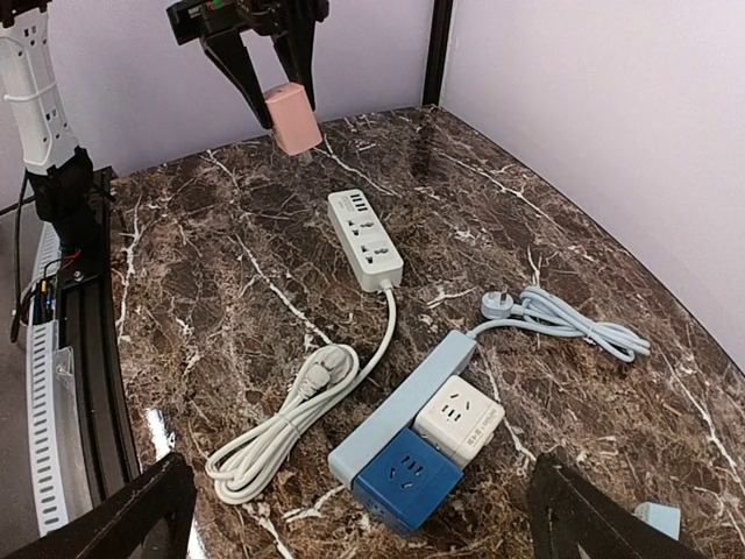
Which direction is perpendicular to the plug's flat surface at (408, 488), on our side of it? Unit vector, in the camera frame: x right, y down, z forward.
x=0.06, y=-0.70, z=-0.71

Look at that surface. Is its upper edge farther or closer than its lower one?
farther

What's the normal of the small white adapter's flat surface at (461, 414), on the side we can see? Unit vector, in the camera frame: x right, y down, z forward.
x=0.06, y=-0.70, z=-0.71

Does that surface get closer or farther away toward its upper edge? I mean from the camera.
farther away

